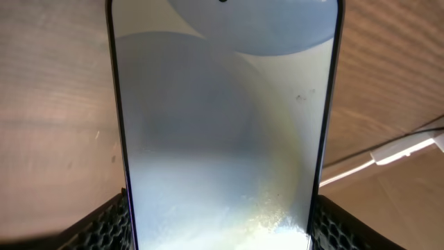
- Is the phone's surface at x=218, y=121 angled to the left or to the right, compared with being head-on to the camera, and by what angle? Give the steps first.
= Normal (right, down, forward): [0.03, 0.27, -0.96]
Result: 1° right
